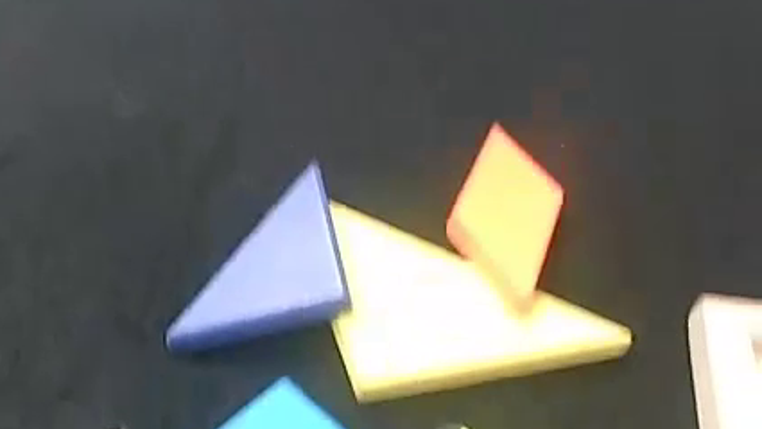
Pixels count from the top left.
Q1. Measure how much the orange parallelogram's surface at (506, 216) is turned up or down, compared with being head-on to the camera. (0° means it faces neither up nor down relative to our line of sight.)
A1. 50 degrees up

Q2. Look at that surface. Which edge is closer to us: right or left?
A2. Left

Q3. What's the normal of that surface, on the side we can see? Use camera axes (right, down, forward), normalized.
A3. x=0.14, y=-0.75, z=-0.65

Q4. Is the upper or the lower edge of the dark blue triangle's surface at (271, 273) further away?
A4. Upper

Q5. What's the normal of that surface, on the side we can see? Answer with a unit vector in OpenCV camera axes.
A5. x=-0.05, y=-0.58, z=-0.81

